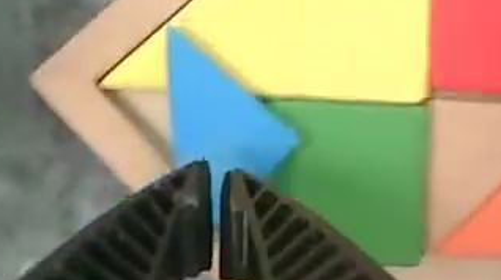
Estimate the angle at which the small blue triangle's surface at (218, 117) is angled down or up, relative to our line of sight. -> 7° down
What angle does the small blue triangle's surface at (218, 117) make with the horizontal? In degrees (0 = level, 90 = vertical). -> 3°
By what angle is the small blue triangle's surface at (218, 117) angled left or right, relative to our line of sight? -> 0°
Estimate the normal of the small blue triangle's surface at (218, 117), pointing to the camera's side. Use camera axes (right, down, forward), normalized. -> (0.05, 0.15, -0.99)
